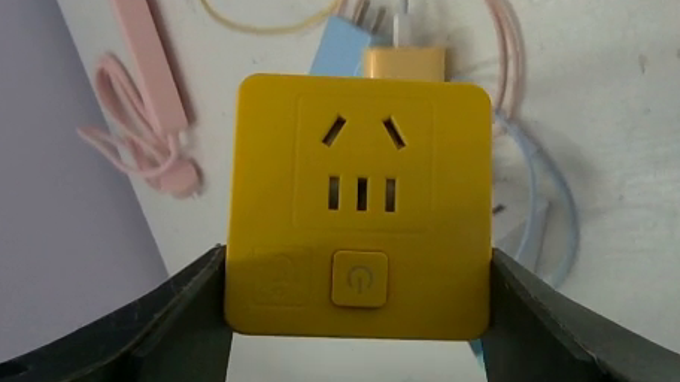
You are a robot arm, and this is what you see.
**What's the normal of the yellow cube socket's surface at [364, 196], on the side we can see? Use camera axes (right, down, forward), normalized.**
(0.04, -0.03, -1.00)

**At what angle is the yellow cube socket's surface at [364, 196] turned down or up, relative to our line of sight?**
1° up

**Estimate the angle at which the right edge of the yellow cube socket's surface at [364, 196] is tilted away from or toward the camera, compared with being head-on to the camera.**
4° away from the camera

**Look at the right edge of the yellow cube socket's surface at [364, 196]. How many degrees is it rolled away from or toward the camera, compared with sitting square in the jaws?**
4° away from the camera

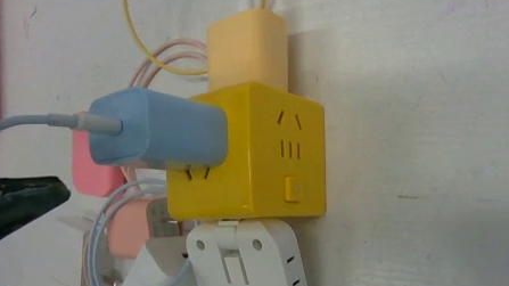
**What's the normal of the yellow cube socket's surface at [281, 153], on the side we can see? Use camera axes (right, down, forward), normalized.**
(0.71, -0.13, -0.69)

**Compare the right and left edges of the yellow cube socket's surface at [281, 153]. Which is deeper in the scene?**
the right edge

